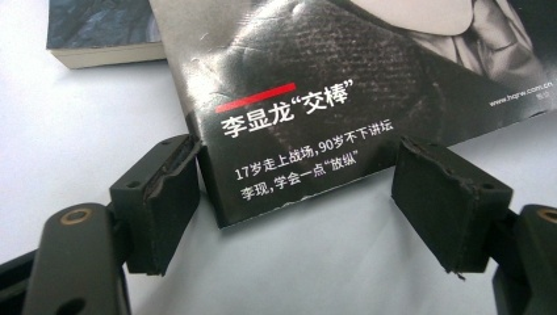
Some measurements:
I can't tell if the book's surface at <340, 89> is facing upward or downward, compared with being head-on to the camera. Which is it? Upward
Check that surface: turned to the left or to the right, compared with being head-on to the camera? To the right
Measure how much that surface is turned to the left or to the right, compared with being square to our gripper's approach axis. To the right by 7 deg
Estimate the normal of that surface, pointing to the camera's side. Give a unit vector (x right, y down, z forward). (0.11, -0.13, -0.98)
